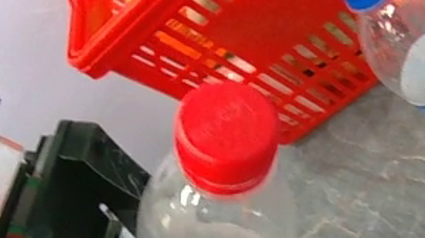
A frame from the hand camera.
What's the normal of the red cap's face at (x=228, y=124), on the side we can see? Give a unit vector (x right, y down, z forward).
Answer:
[-0.04, -0.45, -0.89]
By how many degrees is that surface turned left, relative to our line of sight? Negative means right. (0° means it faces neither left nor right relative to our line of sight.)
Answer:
1
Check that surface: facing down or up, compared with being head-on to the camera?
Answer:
Up
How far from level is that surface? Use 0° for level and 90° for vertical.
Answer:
46 deg
